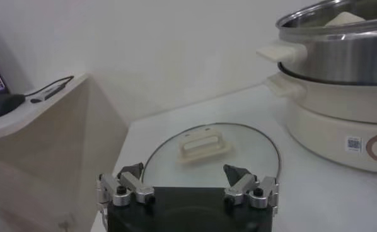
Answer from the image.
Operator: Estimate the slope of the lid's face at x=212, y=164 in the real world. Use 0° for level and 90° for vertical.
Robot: 1°
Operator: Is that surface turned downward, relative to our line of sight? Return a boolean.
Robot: false
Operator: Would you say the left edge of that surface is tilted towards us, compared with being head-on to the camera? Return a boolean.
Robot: false
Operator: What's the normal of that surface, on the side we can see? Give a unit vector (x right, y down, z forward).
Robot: [-0.26, -0.84, -0.47]
